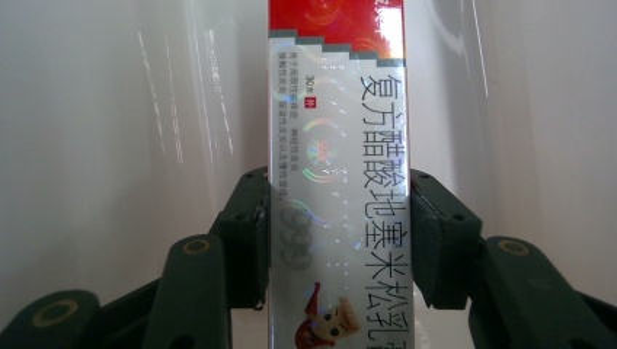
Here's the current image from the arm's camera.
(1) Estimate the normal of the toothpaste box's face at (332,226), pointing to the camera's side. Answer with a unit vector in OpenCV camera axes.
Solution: (-0.05, -0.09, -1.00)
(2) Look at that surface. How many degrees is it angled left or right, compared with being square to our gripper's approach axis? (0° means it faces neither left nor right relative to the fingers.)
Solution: left by 3°
